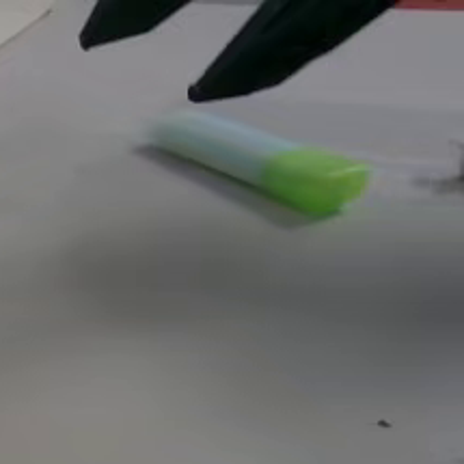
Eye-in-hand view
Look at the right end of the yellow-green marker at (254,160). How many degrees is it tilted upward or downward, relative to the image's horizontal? 20 degrees downward
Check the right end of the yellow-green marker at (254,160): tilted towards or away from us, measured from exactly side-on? towards us
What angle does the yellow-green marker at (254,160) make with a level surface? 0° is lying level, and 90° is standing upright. 0 degrees
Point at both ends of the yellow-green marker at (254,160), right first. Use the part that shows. (358,198) and (156,123)
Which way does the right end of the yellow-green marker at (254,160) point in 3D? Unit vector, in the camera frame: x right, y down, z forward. x=0.66, y=0.37, z=-0.65
